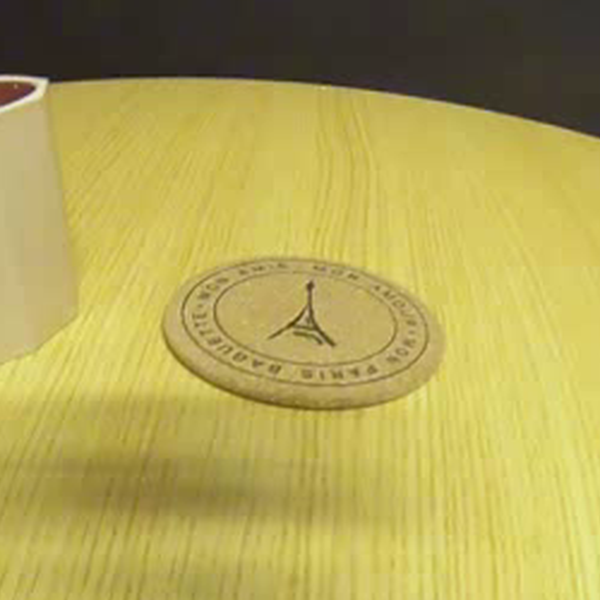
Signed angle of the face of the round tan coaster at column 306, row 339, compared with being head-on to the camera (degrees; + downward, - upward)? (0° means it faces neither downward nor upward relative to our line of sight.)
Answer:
-52
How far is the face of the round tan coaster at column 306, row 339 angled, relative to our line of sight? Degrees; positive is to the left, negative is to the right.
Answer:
-7
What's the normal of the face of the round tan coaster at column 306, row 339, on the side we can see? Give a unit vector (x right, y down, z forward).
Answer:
[0.07, -0.82, -0.57]
